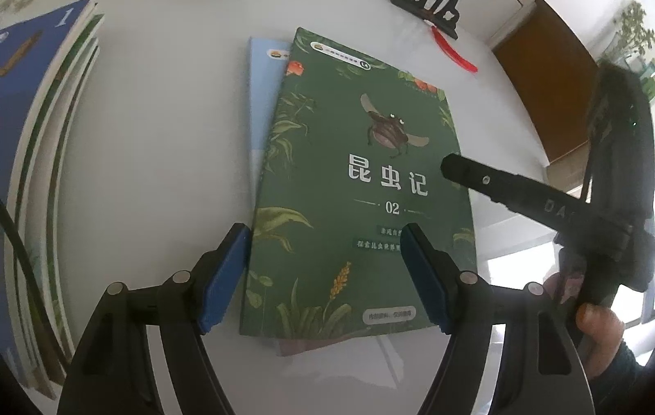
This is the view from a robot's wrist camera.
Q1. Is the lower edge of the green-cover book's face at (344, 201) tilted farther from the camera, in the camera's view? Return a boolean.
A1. False

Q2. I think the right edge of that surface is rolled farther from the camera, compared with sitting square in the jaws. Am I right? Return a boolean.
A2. True

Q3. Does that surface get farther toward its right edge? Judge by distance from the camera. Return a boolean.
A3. True

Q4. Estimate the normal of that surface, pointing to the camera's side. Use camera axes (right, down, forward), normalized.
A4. (0.39, -0.27, -0.88)

